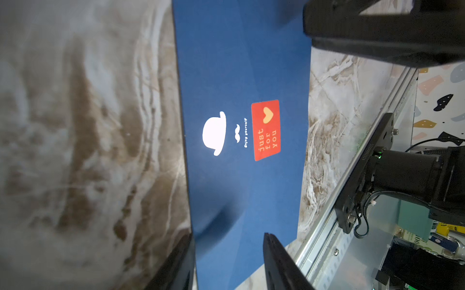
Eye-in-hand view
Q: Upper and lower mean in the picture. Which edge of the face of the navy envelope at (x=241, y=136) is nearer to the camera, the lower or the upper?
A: the upper edge
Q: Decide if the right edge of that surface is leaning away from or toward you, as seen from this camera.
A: away from me
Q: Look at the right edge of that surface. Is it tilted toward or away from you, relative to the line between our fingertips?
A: away from me
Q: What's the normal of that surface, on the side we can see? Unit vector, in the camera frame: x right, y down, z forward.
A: x=0.58, y=0.15, z=-0.80
